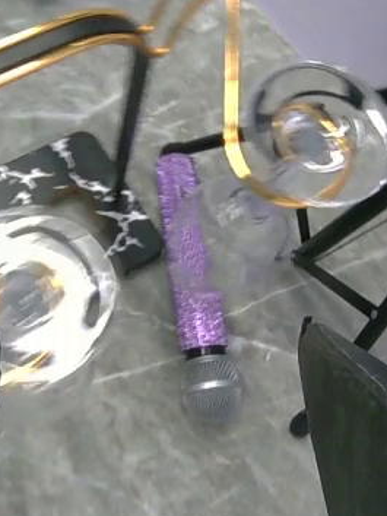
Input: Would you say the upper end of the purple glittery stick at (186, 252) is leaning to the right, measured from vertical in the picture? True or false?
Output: false
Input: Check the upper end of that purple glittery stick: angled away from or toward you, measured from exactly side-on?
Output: away
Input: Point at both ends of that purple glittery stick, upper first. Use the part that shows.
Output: (167, 155) and (205, 349)
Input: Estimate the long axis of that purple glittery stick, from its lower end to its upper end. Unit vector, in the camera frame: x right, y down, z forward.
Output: (-0.18, -0.92, 0.35)
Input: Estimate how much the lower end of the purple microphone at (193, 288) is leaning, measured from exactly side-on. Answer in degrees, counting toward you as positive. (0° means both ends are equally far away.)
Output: 20
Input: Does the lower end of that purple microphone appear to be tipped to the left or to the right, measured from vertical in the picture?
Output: right
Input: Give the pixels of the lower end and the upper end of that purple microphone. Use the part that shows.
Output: (219, 425) and (167, 154)
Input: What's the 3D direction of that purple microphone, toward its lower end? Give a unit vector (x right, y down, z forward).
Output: (0.18, 0.91, -0.38)
